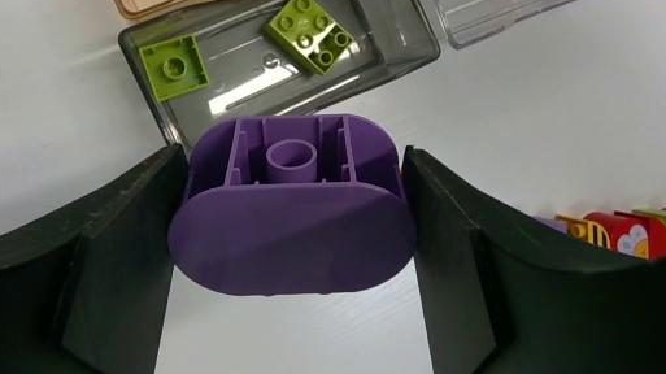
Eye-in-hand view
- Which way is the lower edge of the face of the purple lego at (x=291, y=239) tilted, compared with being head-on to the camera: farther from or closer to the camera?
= Farther from the camera
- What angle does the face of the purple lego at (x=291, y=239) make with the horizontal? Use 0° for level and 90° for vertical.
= 31°
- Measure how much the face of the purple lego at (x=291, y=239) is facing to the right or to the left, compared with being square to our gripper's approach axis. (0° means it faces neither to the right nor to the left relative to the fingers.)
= To the right by 1°
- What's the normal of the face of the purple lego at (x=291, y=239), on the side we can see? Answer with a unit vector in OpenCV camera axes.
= [0.04, 0.56, -0.83]
